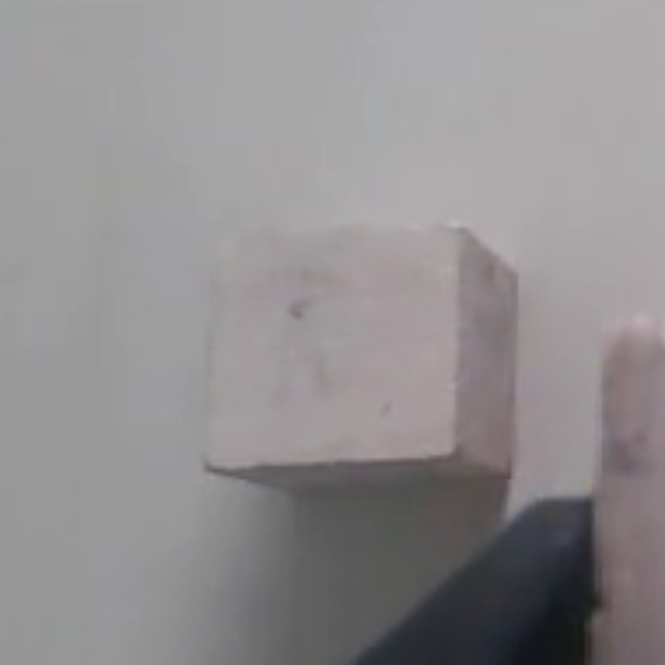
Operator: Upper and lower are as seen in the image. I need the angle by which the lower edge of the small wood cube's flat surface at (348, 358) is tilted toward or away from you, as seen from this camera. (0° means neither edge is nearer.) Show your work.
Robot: Normal (right, down, forward): [-0.33, -0.18, -0.93]
Result: 10° toward me
